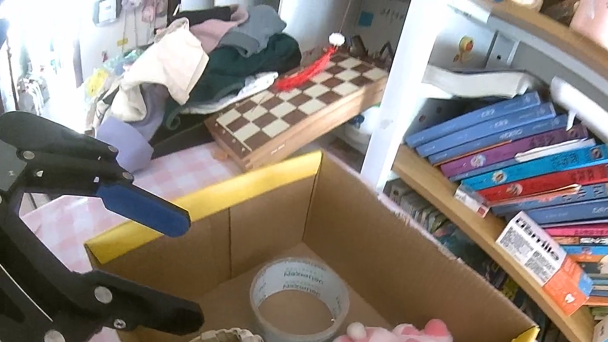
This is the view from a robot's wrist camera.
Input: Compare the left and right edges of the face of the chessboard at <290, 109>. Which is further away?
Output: left
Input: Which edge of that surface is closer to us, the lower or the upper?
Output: lower
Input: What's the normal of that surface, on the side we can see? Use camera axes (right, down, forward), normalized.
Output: [-0.22, -0.67, -0.71]
